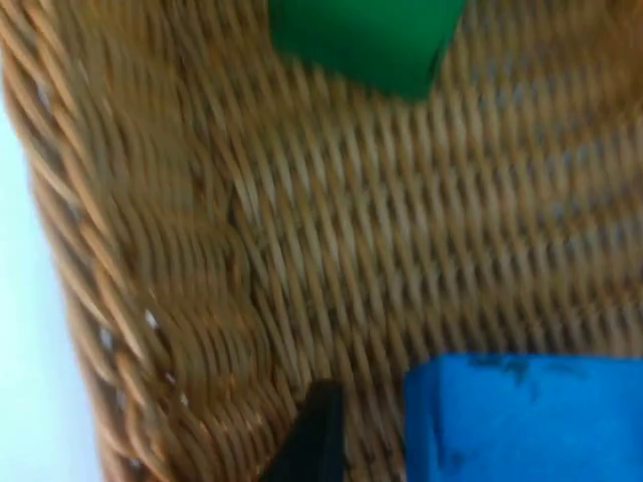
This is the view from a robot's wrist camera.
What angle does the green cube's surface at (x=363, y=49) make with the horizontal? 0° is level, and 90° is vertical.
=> 87°
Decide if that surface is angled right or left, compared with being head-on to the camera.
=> Left
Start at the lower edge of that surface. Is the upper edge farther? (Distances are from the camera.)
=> No
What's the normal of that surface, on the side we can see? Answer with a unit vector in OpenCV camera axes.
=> [-0.37, 0.91, -0.20]
